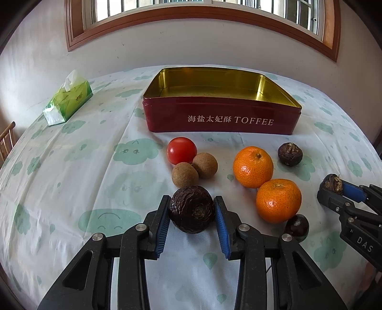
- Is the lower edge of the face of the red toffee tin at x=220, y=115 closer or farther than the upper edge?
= farther
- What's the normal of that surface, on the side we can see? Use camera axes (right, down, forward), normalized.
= x=0.01, y=0.70, z=-0.71
